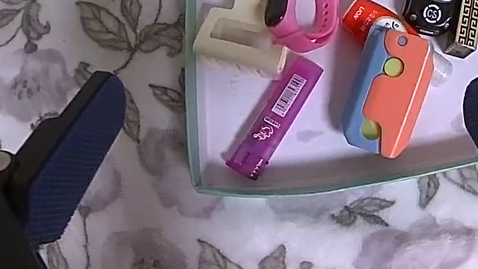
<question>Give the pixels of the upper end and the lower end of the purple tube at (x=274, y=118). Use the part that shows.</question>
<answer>(x=308, y=60) and (x=239, y=175)</answer>
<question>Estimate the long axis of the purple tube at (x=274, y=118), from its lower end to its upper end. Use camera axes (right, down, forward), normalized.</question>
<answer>[0.52, -0.85, 0.01]</answer>
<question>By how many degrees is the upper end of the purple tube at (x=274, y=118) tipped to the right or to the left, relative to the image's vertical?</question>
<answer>31 degrees right</answer>
